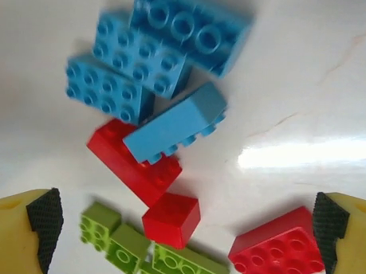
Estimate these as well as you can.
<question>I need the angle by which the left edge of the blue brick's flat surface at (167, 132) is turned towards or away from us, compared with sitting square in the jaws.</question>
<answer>25° away</answer>
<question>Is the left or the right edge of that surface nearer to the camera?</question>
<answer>Right</answer>
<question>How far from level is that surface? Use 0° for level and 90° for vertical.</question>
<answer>1°</answer>
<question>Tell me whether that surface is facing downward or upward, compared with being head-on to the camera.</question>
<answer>Down</answer>
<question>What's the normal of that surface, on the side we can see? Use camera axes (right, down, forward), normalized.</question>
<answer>(-0.43, 0.46, -0.78)</answer>
